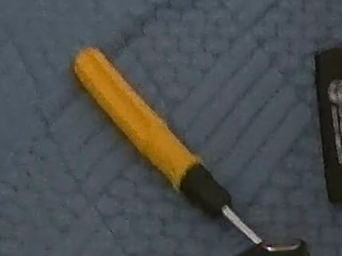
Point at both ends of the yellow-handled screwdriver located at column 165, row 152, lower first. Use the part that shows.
column 259, row 245 and column 78, row 52
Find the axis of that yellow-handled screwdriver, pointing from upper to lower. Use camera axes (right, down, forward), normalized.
[0.65, 0.63, -0.43]
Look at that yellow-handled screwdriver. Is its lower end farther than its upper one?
no
